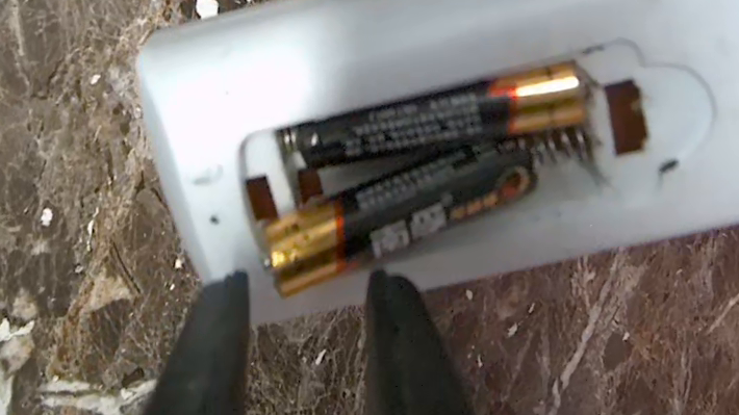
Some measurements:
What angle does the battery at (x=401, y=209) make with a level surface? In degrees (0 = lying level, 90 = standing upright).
13°
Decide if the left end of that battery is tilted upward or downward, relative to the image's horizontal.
downward
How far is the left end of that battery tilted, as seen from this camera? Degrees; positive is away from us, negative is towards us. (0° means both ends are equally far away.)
-4
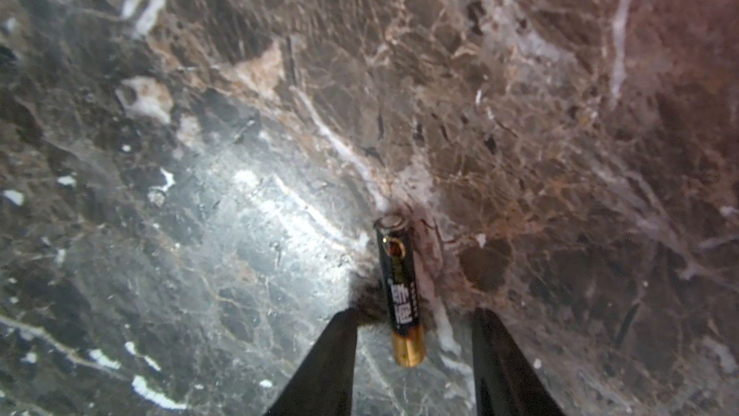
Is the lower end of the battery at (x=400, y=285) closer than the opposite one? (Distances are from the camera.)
no
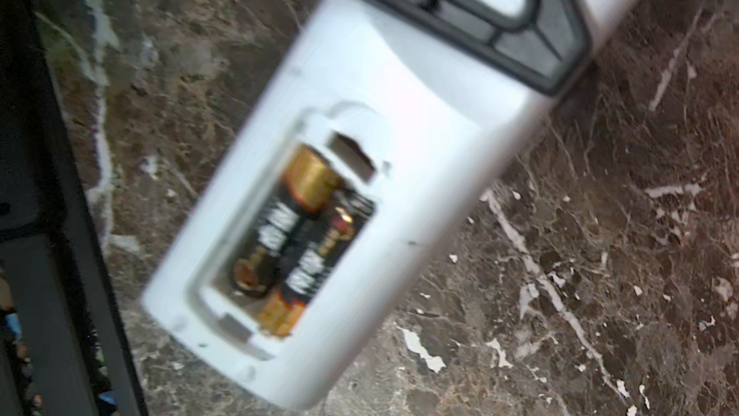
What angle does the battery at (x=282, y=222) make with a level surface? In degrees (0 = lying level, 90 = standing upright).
27°
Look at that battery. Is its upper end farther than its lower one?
no
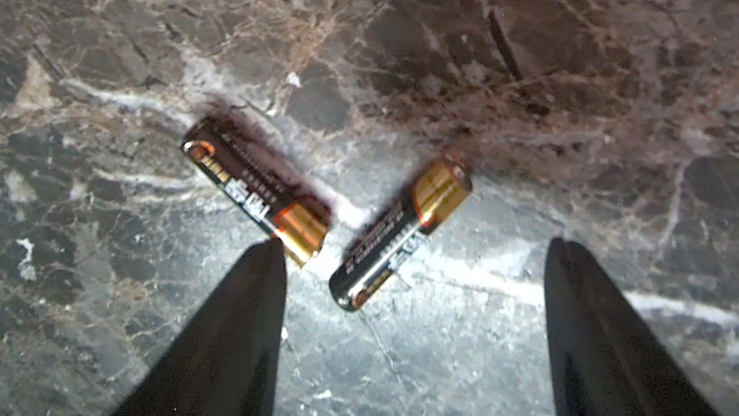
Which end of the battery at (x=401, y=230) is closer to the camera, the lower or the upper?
the upper end
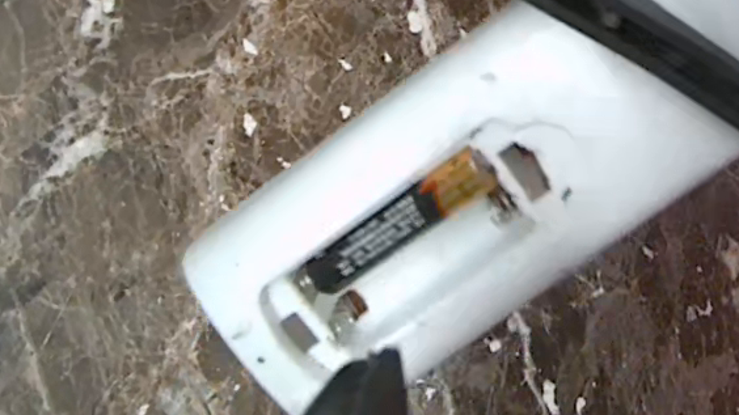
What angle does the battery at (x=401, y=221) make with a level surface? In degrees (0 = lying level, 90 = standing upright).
37°
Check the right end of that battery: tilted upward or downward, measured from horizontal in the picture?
upward
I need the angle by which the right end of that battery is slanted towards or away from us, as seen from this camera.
28° towards us
